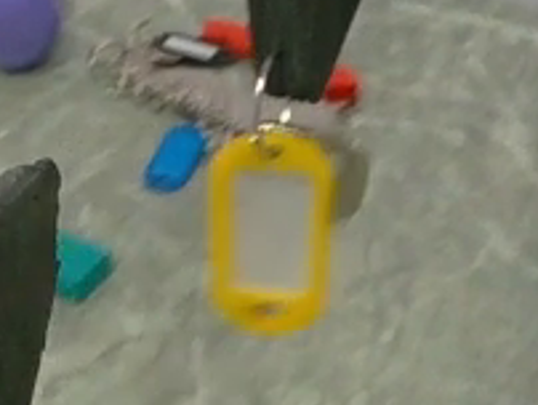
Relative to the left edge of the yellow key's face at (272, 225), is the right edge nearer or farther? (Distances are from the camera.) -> nearer
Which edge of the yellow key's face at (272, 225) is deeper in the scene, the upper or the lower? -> the lower edge
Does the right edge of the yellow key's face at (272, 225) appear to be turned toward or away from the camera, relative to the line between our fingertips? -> toward the camera
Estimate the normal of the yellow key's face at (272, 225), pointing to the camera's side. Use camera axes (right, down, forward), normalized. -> [-0.31, 0.35, -0.88]
